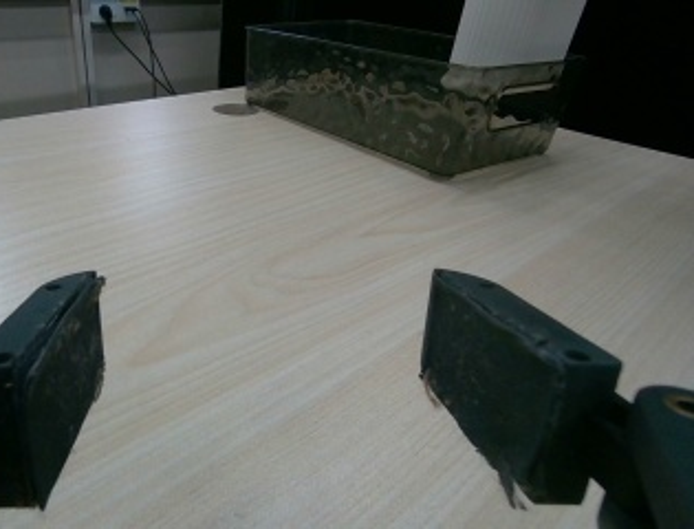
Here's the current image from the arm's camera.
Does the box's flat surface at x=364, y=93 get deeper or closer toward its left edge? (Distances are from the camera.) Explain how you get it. Normal (right, down, forward): x=-0.66, y=0.35, z=-0.66
Result: Deeper
